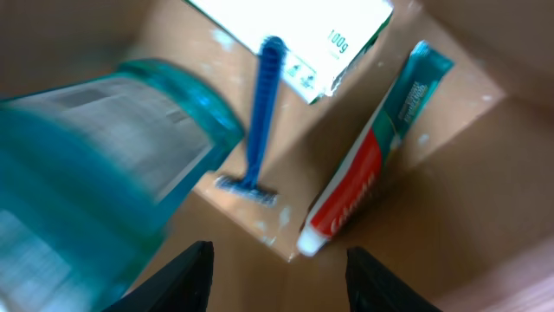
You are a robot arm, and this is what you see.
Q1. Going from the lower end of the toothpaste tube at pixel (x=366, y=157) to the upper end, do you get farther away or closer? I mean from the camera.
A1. Closer

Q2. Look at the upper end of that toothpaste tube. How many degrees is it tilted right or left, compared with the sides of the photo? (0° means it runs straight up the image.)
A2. Right by 34°

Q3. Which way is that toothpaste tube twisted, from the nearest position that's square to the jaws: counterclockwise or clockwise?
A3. Clockwise

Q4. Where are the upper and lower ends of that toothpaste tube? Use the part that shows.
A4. (x=438, y=48) and (x=302, y=253)

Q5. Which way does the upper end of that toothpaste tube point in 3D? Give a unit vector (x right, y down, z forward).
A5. x=0.42, y=-0.82, z=-0.39

